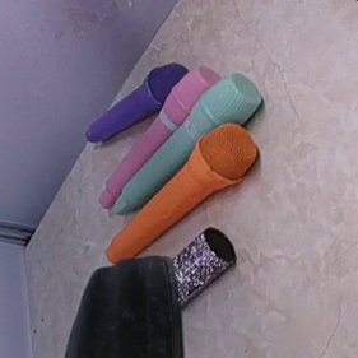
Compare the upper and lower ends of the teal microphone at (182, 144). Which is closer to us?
the upper end

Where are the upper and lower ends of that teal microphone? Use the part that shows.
(247, 77) and (117, 213)

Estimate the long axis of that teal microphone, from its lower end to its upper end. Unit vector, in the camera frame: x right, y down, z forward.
[0.52, -0.50, -0.69]

